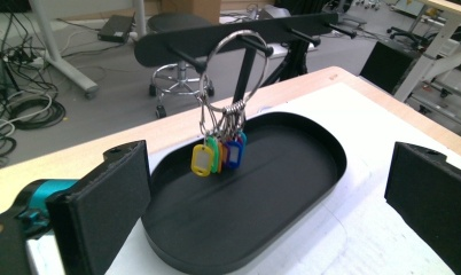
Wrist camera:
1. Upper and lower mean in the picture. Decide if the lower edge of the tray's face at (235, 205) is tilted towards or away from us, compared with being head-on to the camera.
towards us
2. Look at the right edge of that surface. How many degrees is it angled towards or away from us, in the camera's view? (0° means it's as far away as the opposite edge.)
away from us by 10°
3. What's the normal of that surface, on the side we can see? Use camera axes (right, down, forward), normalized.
[0.14, -0.72, -0.68]
